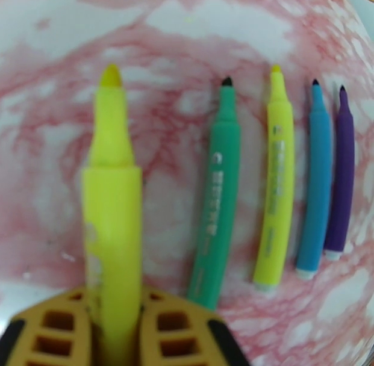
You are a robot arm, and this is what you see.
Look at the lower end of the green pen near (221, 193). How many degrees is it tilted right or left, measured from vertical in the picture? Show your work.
Ends: lower (199, 307); upper (226, 77)
Result: Left by 7 degrees.

